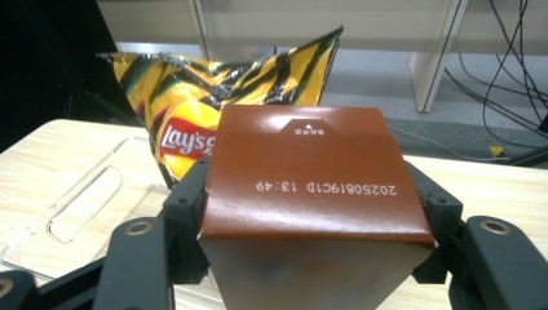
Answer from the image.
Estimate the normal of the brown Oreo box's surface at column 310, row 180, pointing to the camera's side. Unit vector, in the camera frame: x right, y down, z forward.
x=0.02, y=-0.70, z=-0.71
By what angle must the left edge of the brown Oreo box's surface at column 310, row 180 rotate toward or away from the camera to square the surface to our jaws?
turn it away from the camera by 1°
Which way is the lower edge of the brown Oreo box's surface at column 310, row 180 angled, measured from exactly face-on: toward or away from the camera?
toward the camera
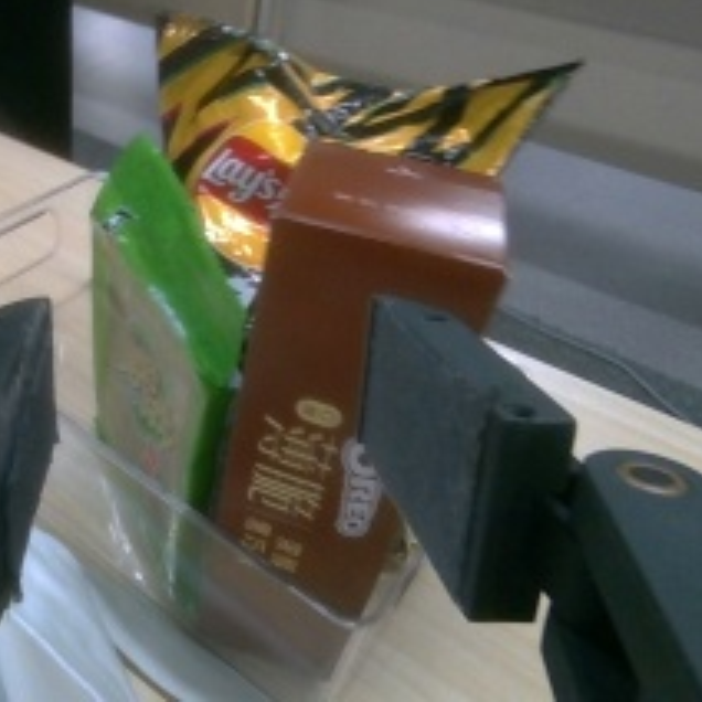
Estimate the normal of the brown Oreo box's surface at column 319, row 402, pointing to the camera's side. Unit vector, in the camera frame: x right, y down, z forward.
x=-0.16, y=0.58, z=-0.80
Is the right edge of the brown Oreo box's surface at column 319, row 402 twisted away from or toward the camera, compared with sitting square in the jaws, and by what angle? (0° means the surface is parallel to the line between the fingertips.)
toward the camera by 23°
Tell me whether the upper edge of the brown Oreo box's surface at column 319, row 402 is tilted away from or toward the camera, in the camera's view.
toward the camera
